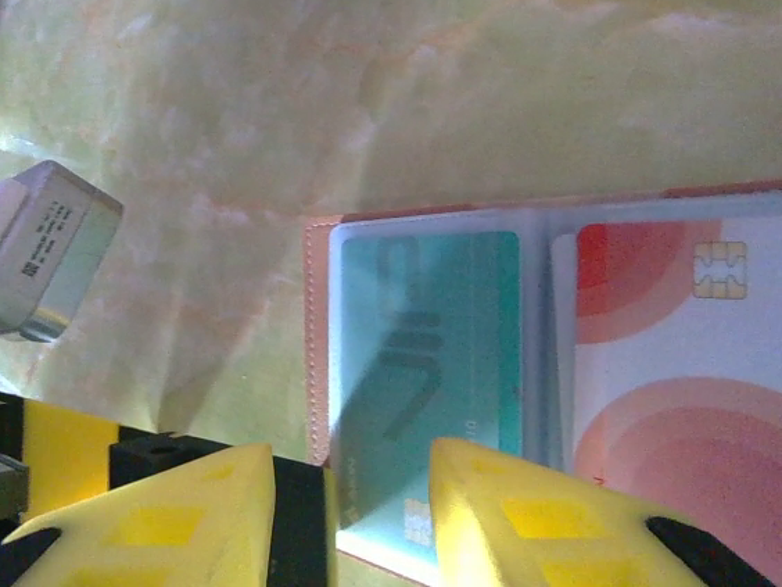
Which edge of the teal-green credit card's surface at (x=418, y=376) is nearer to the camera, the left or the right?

Right

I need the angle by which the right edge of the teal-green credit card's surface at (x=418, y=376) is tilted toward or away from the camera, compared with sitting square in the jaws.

Toward by 39 degrees

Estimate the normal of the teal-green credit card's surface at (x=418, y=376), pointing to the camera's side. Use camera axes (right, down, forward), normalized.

x=-0.56, y=0.01, z=-0.83

